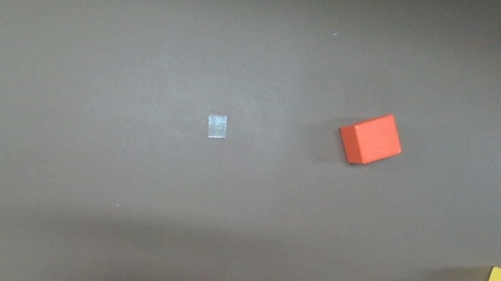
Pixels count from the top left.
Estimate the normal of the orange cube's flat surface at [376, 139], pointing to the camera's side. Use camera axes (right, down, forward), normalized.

[0.16, -0.01, -0.99]

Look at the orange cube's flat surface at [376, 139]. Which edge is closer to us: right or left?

Left.

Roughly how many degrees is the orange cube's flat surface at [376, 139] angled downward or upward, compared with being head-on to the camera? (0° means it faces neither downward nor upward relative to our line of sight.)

0 deg.

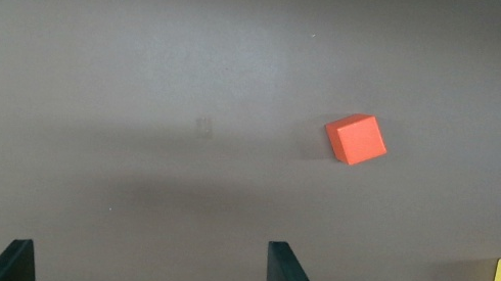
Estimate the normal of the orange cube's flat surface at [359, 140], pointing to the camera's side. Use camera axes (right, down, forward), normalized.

[0.12, 0.14, -0.98]

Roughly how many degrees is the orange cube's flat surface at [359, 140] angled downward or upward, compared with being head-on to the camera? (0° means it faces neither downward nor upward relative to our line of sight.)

8 deg down.

